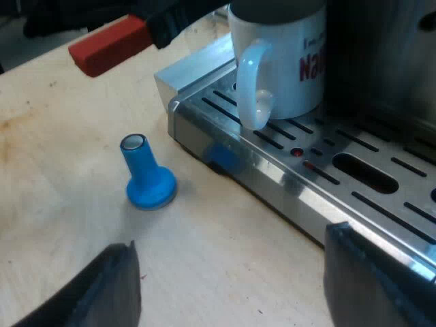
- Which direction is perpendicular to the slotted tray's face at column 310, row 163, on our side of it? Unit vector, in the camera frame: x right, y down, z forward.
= (-0.18, -0.70, -0.69)
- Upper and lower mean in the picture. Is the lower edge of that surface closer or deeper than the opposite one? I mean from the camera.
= closer
